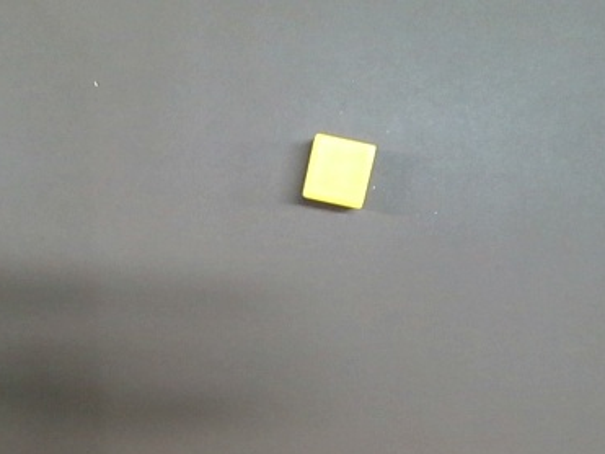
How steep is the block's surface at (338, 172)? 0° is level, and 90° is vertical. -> 4 deg
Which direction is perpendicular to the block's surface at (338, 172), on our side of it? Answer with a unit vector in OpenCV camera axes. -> [-0.02, -0.01, -1.00]
